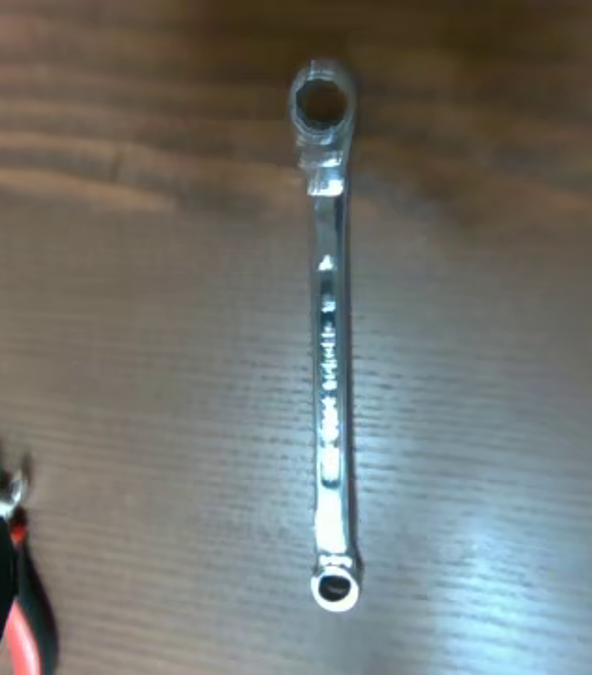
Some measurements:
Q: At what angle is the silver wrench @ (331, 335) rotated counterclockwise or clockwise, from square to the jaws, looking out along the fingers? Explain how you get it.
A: Ends: upper (325, 60); lower (337, 610)
Axis, lower to upper (right, down, forward): x=-0.03, y=-0.97, z=-0.24
Fingers: x=0.03, y=-0.44, z=0.90
Result: 2° counterclockwise
